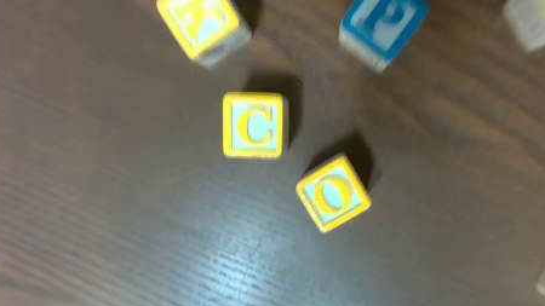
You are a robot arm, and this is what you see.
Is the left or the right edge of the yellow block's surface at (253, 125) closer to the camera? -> Right.
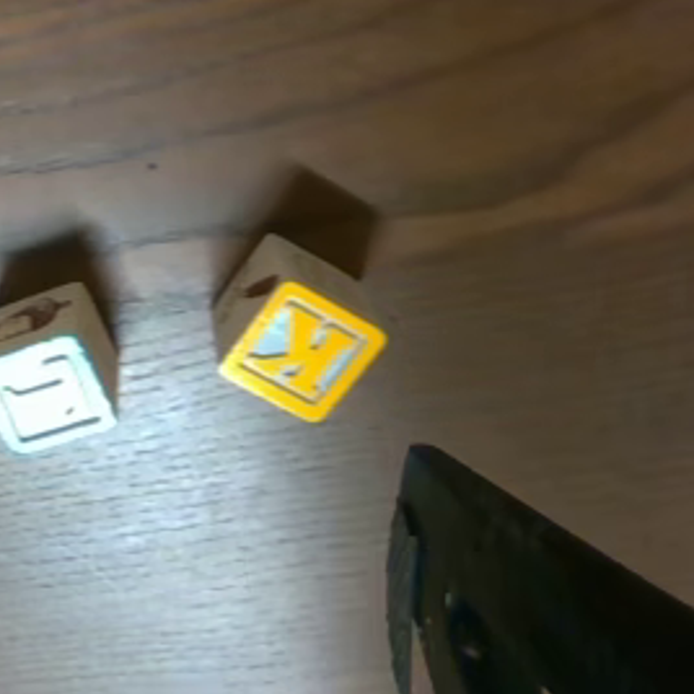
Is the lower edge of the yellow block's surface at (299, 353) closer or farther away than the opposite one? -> Farther away.
